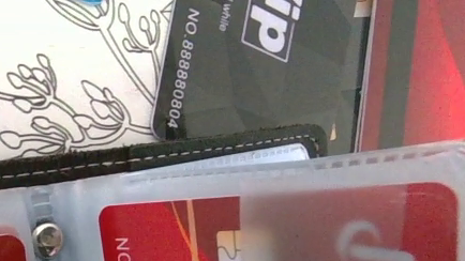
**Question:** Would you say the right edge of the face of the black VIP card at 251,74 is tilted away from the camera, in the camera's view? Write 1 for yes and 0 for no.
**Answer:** 1

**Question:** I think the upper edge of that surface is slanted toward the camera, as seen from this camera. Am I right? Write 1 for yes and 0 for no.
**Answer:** 0

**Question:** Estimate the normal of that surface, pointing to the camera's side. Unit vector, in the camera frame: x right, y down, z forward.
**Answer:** (0.64, -0.13, -0.75)

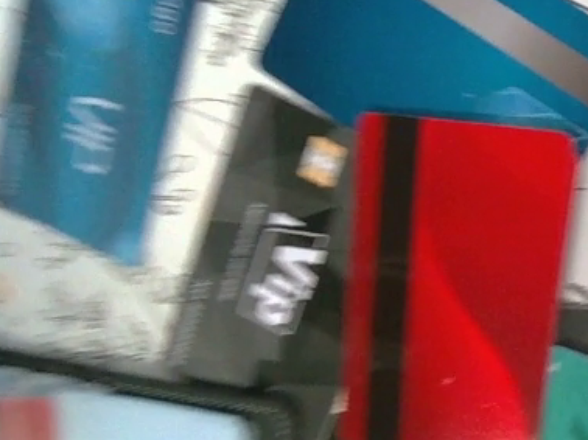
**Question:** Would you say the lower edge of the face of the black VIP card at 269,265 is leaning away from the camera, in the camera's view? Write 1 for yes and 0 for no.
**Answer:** 1

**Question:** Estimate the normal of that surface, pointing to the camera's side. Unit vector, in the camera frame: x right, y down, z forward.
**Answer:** (-0.56, 0.08, -0.83)

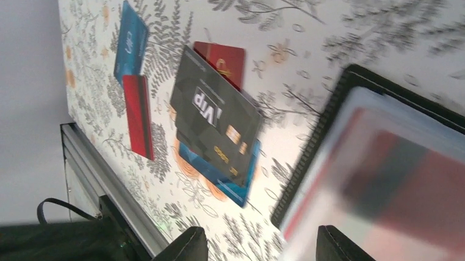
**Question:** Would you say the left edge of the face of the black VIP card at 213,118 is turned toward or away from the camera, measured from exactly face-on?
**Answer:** away from the camera

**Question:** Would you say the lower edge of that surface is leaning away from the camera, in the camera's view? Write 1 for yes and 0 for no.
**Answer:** 1

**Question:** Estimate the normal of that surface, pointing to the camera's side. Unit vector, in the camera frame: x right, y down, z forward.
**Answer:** (-0.74, 0.15, -0.66)

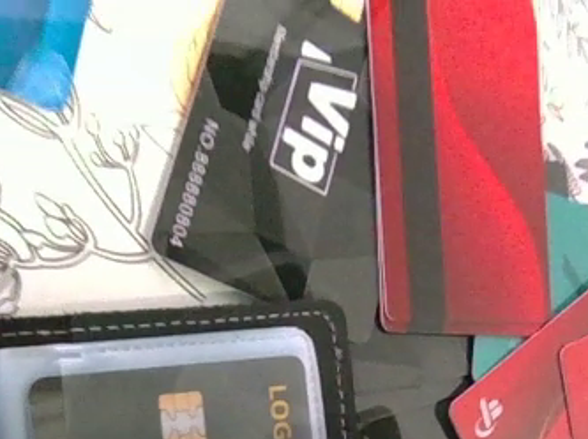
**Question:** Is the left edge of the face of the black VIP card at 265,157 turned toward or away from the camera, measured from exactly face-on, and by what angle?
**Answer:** toward the camera by 31°

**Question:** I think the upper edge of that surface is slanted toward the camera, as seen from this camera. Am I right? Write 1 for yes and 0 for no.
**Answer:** 0

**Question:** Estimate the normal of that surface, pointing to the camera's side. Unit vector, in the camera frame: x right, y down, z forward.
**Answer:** (0.52, -0.22, -0.82)

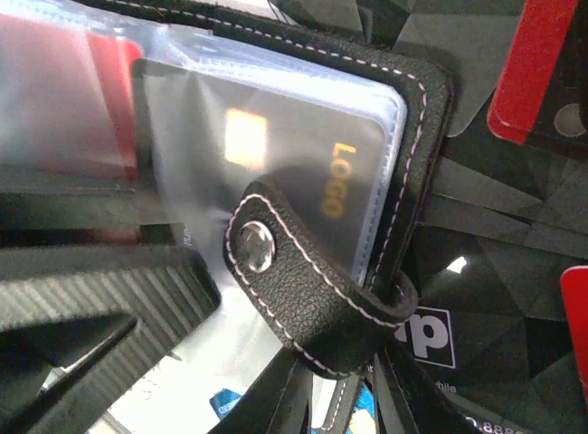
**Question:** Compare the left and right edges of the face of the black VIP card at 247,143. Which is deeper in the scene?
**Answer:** the left edge

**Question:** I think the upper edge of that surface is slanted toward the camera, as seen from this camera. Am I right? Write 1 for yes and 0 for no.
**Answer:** 1

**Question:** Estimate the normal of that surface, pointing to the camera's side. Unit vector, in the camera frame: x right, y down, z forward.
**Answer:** (-0.60, 0.31, -0.74)

